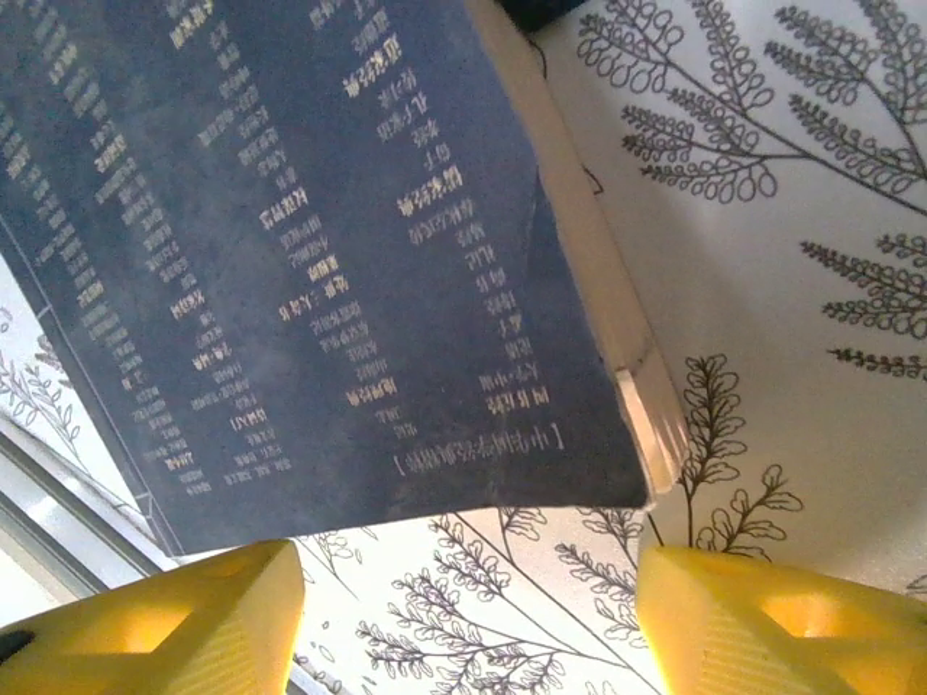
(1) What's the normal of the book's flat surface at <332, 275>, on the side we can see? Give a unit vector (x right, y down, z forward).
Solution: [-0.47, 0.32, -0.82]
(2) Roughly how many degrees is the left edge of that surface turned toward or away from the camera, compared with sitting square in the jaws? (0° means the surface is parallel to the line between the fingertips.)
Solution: Away by 28 degrees.
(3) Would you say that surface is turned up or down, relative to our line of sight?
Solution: Down.
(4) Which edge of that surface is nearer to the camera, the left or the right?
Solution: Right.
